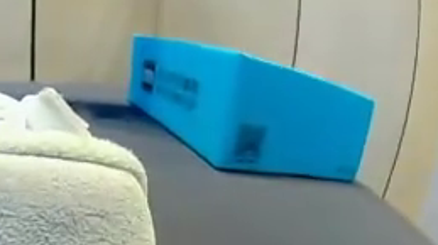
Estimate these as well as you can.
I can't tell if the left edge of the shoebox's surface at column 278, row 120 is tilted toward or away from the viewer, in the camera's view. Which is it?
toward
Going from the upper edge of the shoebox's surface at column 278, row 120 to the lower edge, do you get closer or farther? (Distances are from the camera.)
farther
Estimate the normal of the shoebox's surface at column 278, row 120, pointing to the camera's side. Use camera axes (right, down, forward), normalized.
(0.51, 0.28, -0.81)
